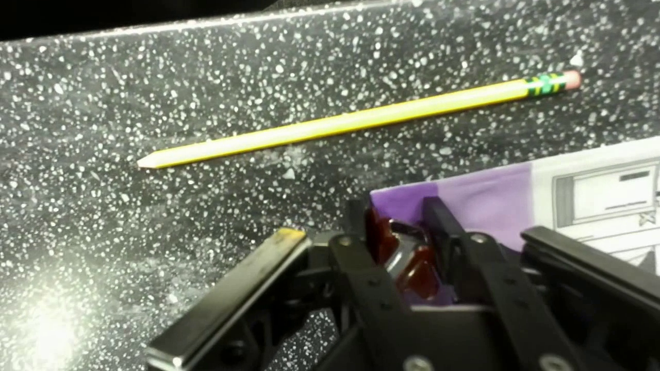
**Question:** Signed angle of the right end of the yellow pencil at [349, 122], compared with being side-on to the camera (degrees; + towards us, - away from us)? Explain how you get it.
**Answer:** Ends: right [580, 76]; left [137, 164]
Axis, left to right (right, down, forward): x=0.98, y=-0.17, z=-0.13
Result: 4

